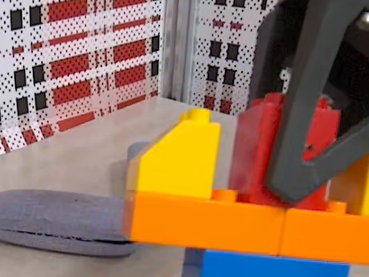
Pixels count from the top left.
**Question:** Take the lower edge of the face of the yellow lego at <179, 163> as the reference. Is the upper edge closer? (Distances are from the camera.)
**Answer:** no

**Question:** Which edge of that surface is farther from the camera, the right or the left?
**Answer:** right

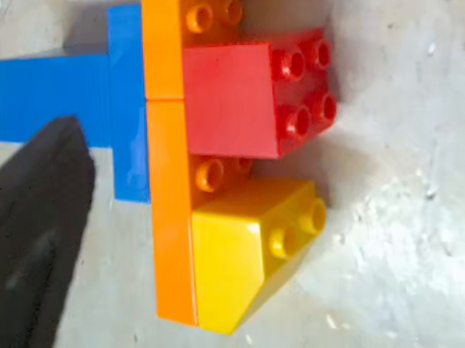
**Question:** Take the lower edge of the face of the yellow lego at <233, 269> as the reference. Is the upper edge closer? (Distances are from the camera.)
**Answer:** yes

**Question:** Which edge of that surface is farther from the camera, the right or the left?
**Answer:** left

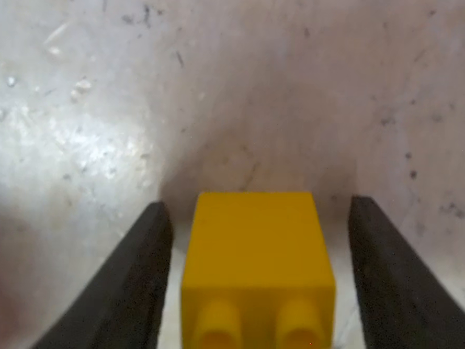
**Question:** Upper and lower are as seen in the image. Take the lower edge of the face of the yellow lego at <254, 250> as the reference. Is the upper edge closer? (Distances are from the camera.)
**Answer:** no

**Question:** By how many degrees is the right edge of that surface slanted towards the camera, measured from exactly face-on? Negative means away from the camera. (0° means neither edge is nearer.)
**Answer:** -2

